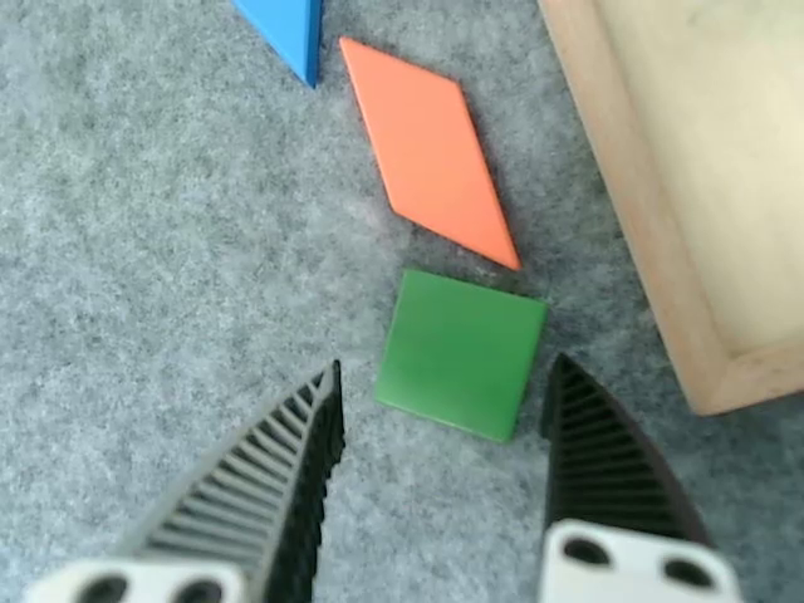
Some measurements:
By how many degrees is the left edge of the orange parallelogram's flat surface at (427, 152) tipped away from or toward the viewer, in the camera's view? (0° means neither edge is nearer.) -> Away from the viewer by 14°.
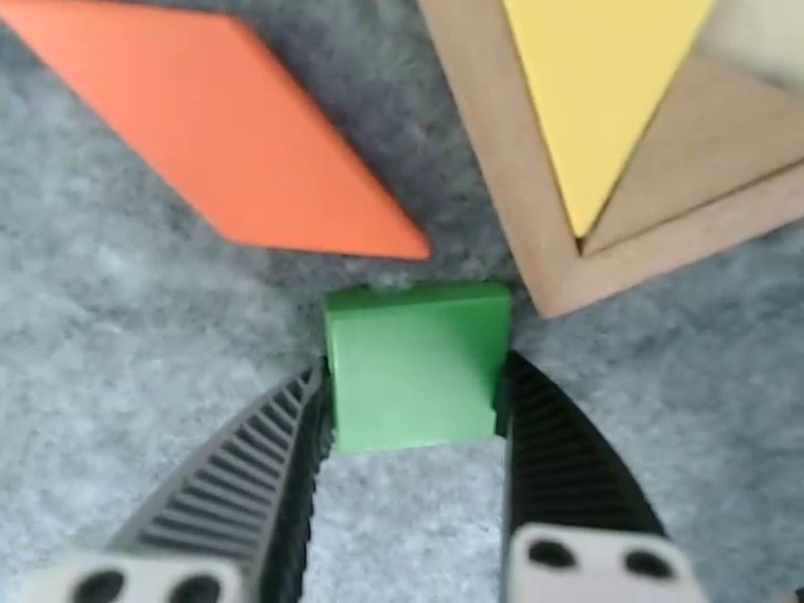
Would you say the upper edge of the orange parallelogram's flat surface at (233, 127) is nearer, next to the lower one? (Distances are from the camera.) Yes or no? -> Yes.
